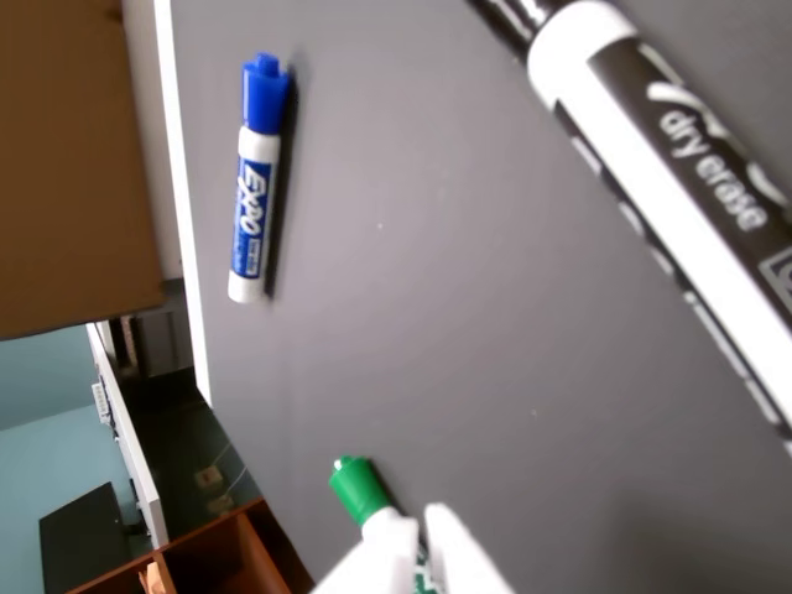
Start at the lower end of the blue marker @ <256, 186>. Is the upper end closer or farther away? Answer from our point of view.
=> Closer
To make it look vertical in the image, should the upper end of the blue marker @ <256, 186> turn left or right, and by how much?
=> Turn it left by 5°
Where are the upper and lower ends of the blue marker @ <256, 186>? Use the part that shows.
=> <267, 54> and <246, 303>
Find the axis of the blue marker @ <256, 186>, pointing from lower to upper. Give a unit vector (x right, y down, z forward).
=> [0.29, -0.69, -0.66]
